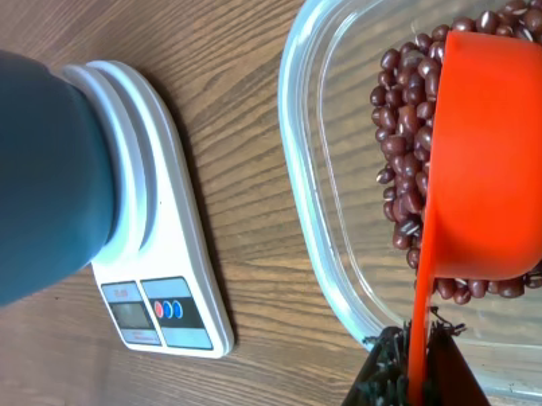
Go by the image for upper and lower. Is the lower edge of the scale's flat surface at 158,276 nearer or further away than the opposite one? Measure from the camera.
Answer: Further away.
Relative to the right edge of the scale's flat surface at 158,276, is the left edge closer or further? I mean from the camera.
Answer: Further.
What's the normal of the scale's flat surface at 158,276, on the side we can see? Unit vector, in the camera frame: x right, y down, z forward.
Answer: [-0.75, 0.28, -0.60]
